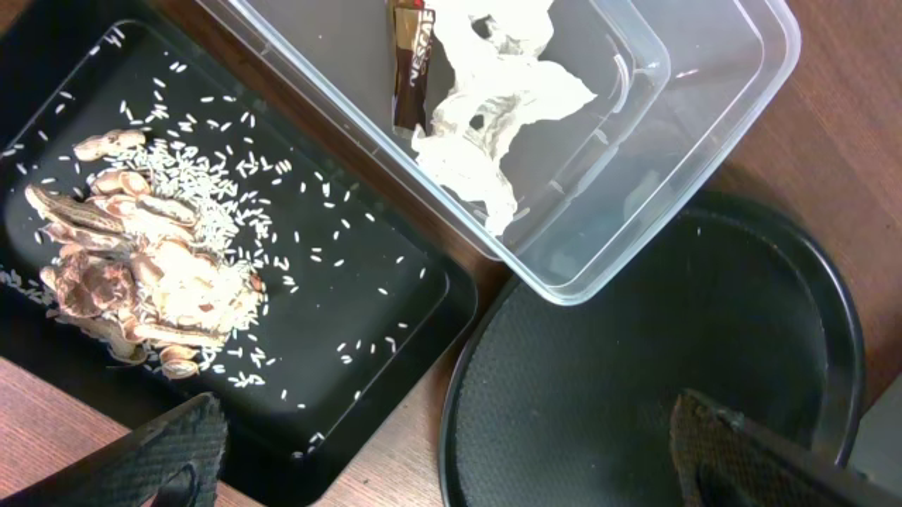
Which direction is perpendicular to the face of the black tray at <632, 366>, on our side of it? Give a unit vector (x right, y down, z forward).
(0.20, 0.14, -0.97)
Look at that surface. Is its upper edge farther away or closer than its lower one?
closer
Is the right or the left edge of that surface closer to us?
left
